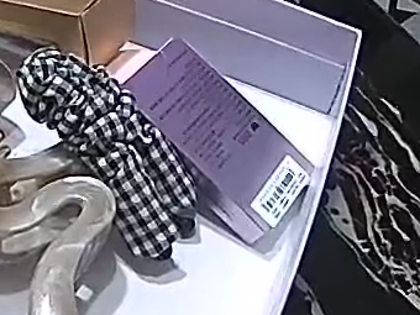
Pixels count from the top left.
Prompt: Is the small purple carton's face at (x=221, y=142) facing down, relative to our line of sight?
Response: nope

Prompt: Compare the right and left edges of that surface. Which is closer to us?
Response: left

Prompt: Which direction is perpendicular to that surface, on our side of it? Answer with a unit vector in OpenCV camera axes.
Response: [0.45, -0.45, -0.77]

